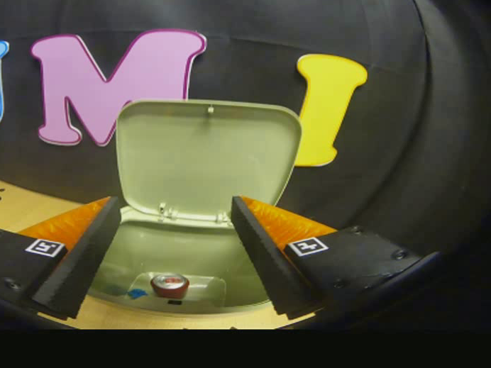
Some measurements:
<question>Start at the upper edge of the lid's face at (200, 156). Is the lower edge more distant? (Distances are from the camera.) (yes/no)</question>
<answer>yes</answer>
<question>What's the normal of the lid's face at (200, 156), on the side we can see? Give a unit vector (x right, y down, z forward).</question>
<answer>(0.14, 0.50, -0.85)</answer>
